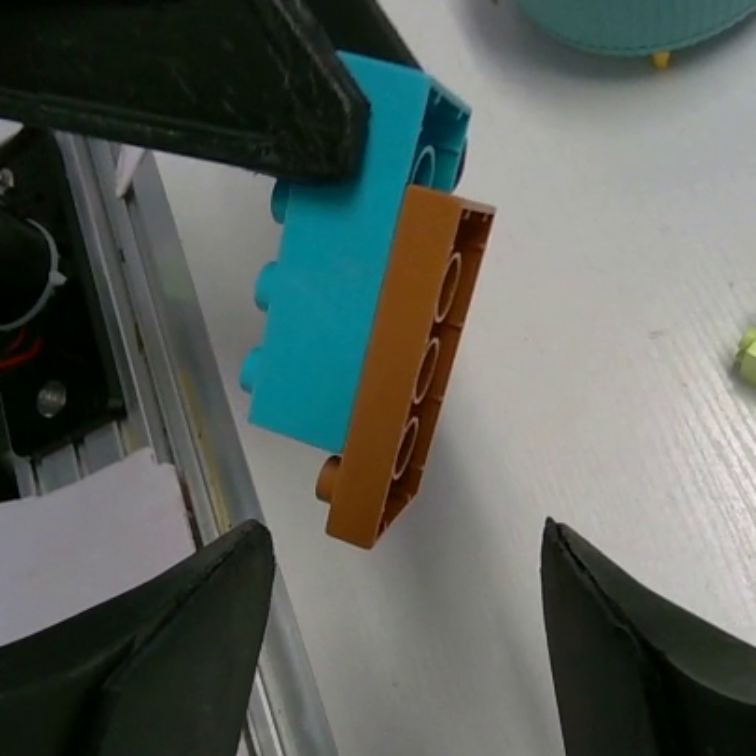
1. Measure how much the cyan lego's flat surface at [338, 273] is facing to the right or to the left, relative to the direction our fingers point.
left by 15 deg
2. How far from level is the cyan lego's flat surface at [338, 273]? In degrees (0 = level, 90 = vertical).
24 deg
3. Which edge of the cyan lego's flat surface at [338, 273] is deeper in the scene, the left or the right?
left
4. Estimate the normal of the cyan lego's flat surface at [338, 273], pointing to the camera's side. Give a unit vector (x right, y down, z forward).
[-0.29, 0.14, -0.95]
